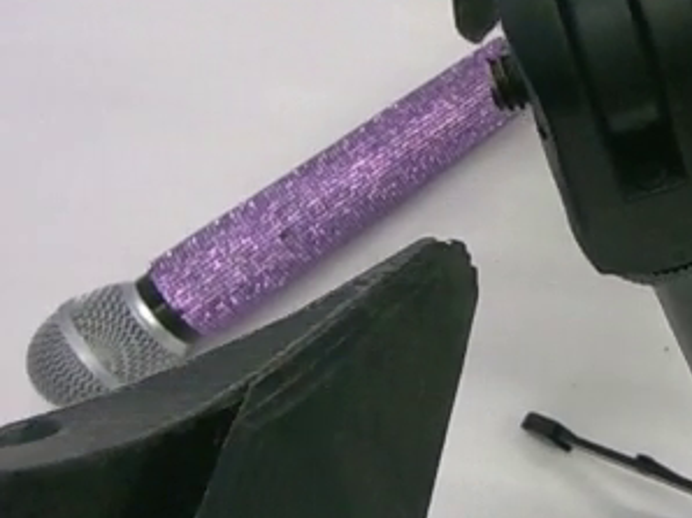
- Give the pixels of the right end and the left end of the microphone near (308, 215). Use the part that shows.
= (523, 70) and (41, 394)
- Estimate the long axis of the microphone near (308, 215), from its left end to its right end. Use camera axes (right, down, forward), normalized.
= [0.80, -0.60, -0.03]
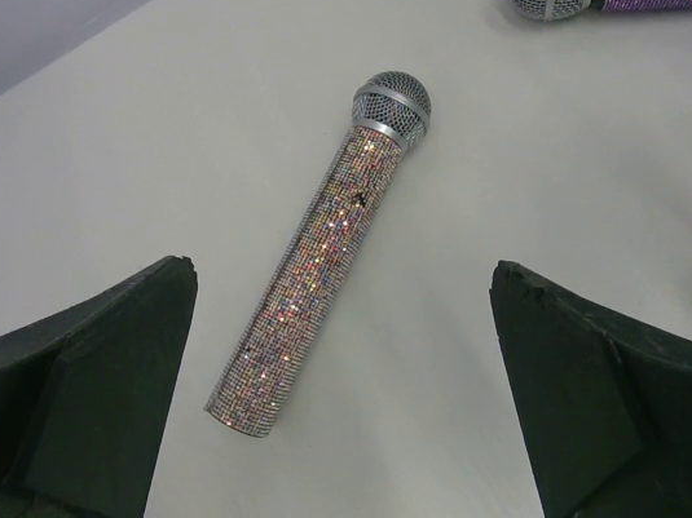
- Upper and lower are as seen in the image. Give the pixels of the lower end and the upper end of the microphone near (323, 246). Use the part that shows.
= (232, 428) and (410, 75)
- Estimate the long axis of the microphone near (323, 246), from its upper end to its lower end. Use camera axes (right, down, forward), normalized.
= [-0.44, 0.89, -0.13]
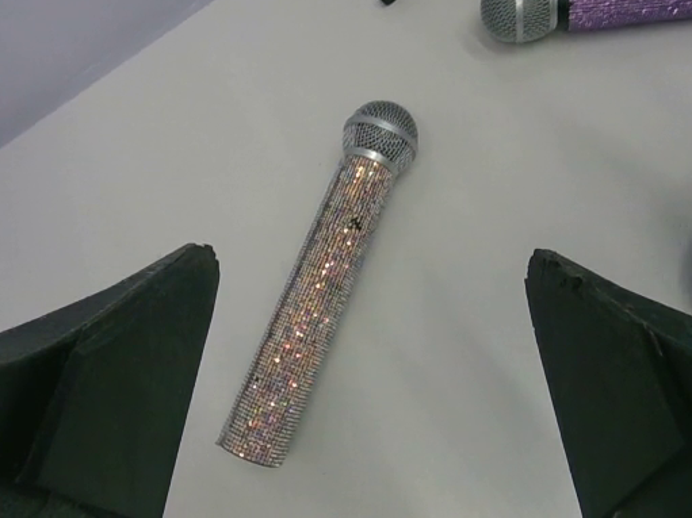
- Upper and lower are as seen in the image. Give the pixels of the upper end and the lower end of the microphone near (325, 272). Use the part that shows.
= (394, 103) and (248, 461)
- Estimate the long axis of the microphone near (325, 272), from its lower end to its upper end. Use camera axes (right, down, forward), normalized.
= [0.36, -0.91, 0.18]
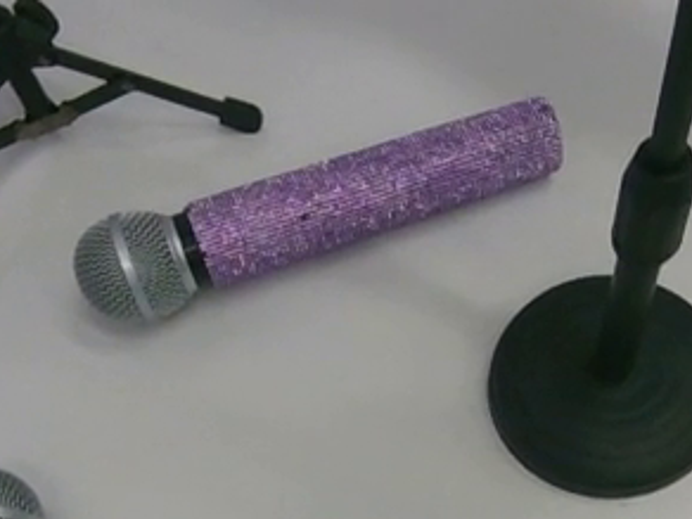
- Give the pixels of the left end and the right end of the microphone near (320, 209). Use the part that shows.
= (82, 292) and (560, 128)
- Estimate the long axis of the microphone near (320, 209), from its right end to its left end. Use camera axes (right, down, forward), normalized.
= [-0.93, 0.32, -0.15]
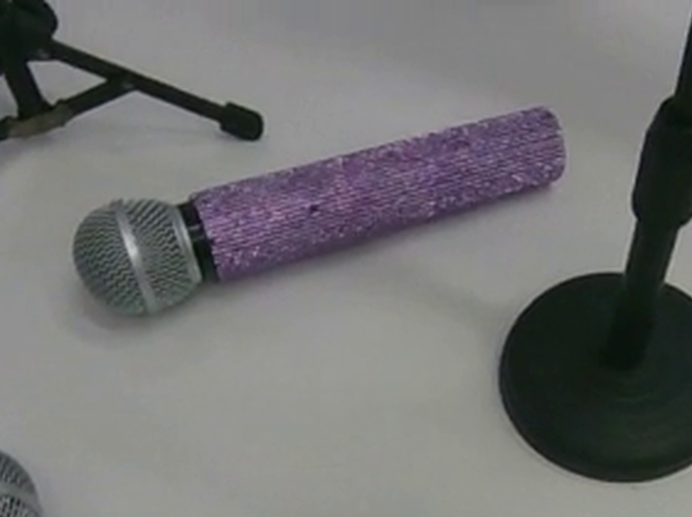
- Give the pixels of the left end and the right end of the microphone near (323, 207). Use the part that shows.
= (79, 276) and (562, 140)
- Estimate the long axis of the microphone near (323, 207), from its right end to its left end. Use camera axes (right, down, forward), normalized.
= [-0.93, 0.28, -0.23]
